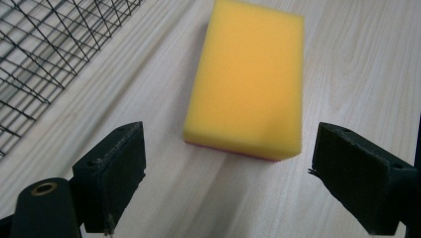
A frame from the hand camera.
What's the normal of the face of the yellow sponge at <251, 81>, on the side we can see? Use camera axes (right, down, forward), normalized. x=0.11, y=-0.31, z=-0.94
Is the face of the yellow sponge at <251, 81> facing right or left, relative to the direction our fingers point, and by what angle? 8° right
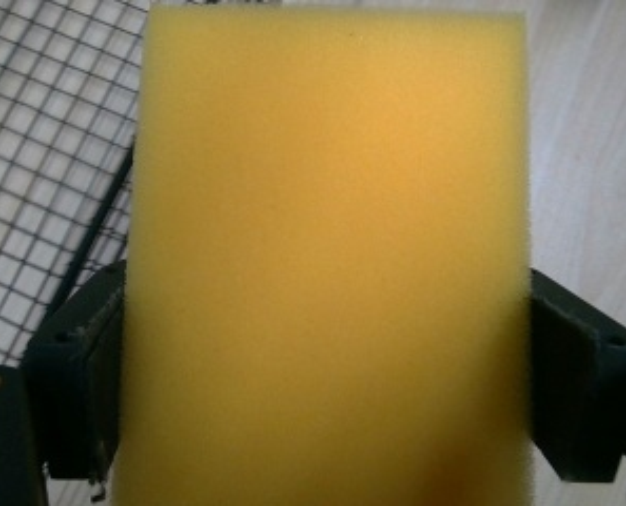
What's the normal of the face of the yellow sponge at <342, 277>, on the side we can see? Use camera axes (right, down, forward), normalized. x=0.11, y=-0.04, z=-0.99
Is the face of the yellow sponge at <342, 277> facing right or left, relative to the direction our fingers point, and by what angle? 1° right
